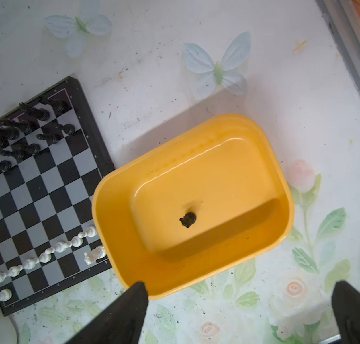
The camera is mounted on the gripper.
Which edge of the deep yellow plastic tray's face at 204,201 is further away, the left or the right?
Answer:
The left edge
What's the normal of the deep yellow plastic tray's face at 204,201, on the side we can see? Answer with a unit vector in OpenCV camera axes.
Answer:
x=-0.38, y=0.01, z=-0.92
